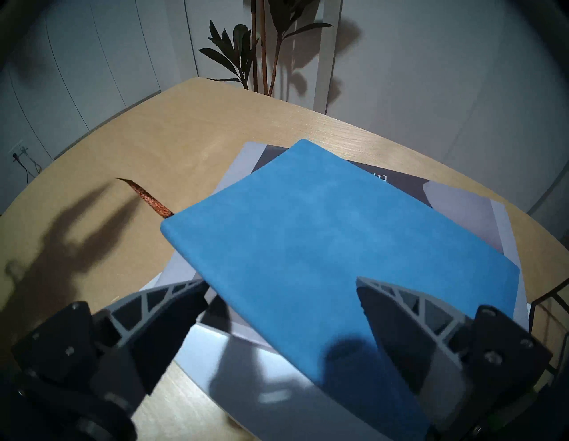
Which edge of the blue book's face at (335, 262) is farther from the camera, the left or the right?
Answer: Right
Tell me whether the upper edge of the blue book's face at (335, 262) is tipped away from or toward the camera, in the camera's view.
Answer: Away
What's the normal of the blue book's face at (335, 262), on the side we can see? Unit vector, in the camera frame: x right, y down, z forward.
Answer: (0.07, -0.59, -0.80)
